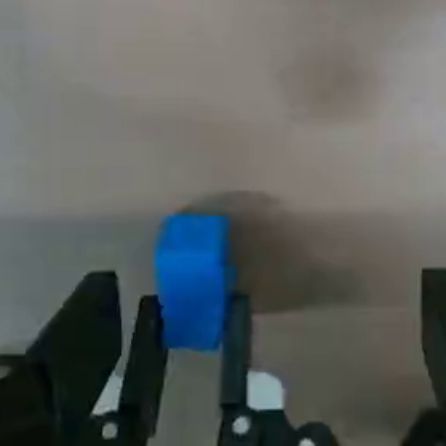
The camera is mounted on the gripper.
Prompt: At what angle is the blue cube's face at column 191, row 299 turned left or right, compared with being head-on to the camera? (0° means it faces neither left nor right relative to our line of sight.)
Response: left by 6 deg

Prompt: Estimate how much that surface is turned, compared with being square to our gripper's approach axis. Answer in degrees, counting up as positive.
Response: -7

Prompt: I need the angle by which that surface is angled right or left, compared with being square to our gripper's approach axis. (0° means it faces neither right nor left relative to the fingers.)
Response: right by 5 deg

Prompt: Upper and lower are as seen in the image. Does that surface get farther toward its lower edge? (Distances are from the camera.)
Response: yes

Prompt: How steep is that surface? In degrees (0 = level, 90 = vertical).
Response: 9 deg

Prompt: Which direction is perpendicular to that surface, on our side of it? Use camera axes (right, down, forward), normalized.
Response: (-0.05, 0.46, -0.89)

